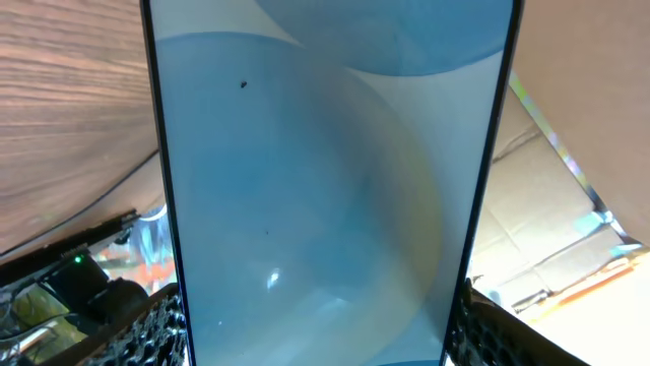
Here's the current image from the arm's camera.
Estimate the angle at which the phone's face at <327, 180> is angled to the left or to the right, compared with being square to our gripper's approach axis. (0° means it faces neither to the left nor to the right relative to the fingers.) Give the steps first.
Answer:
Normal (right, down, forward): [-0.01, 0.31, -0.95]
Fingers: [0.01, -0.44, 0.90]
Result: 0 degrees
